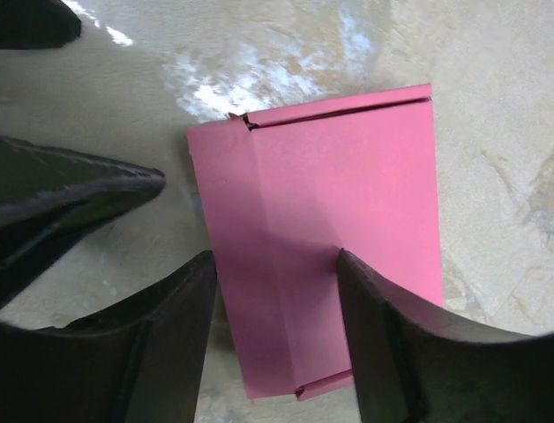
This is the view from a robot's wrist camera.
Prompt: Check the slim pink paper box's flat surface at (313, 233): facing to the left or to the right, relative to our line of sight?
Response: Right.

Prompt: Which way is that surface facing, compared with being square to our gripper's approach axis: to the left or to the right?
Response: Right.

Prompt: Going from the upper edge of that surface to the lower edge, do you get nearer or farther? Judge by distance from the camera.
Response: Farther.

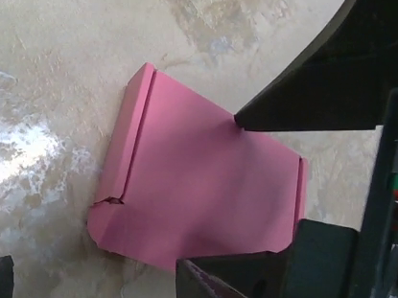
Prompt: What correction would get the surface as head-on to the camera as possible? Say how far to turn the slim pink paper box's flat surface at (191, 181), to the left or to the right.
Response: Turn it 38° left.

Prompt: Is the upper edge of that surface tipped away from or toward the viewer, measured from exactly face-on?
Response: Away.

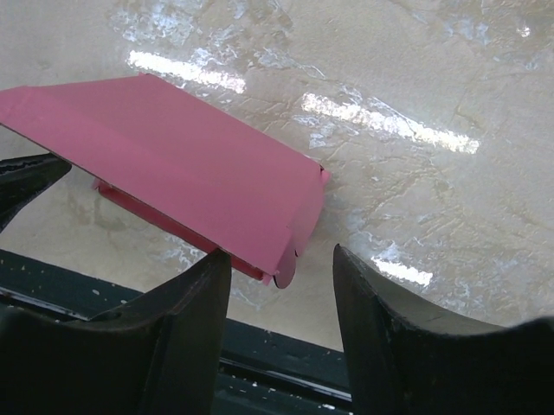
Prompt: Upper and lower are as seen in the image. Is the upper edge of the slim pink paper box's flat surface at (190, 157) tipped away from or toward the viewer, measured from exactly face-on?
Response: Away.

